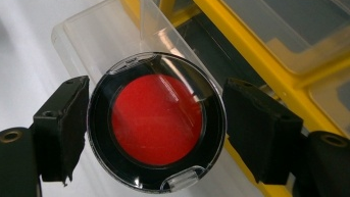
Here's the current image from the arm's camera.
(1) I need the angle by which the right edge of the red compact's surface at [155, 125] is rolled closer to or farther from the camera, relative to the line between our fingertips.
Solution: 1 deg closer
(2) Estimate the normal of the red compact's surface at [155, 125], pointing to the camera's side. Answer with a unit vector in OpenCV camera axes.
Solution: (0.16, -0.17, -0.97)
